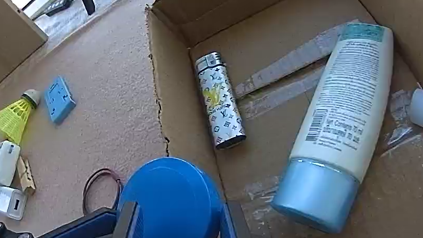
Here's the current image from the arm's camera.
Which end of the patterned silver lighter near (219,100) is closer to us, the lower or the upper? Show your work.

Ends: lower (231,146); upper (207,54)
Axis, upper to lower (right, down, forward): (0.19, 0.83, -0.53)
Result: Lower.

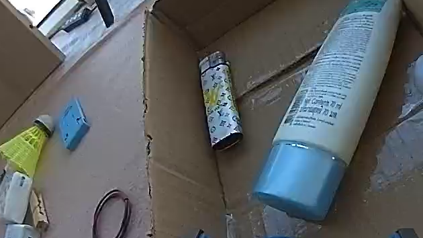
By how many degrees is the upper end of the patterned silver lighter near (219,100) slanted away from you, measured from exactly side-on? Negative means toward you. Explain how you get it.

Ends: upper (212,52); lower (228,148)
Axis, lower to upper (right, down, forward): (-0.11, -0.76, 0.64)
Result: 43

